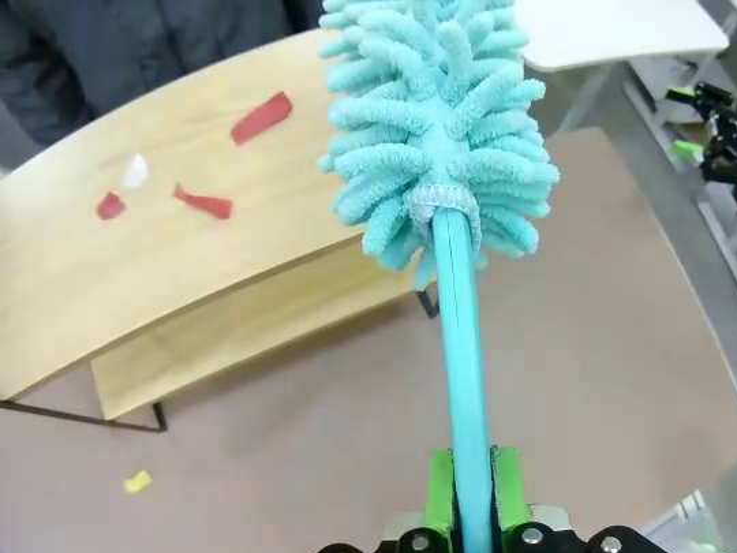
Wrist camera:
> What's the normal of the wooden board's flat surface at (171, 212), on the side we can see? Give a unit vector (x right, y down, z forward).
[-0.01, -0.33, -0.94]
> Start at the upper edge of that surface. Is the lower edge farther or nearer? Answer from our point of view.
Nearer.
